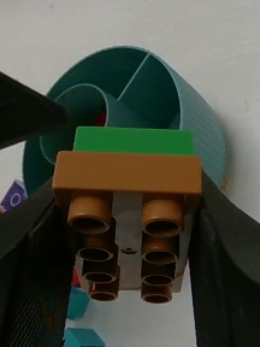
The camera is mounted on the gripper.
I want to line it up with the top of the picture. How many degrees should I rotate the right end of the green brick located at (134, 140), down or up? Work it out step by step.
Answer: Ends: right (193, 143); left (74, 137)
Result: turn it up by 3°
